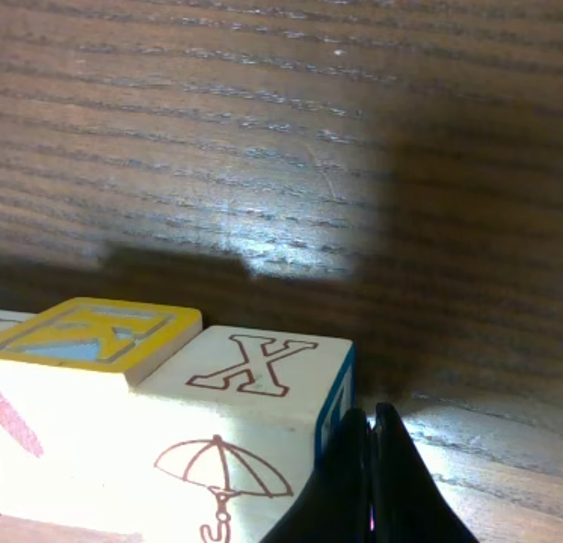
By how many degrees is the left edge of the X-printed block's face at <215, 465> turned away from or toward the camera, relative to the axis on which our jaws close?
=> 9° away from the camera
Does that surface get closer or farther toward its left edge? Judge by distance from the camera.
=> farther
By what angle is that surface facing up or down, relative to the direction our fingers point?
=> 9° up
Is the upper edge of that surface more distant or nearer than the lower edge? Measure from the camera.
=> nearer
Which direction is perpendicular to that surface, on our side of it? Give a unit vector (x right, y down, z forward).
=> [-0.30, 0.26, -0.92]
